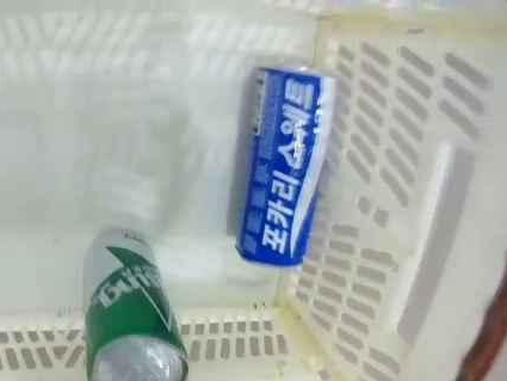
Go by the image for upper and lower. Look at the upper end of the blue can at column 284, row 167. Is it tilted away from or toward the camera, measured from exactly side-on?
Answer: Toward.
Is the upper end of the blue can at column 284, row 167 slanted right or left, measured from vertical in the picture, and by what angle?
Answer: Right by 8°.
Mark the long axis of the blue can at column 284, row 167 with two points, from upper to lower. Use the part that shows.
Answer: column 294, row 69 and column 268, row 265
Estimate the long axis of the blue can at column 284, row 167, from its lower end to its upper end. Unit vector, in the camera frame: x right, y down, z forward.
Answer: x=0.13, y=-0.95, z=-0.28
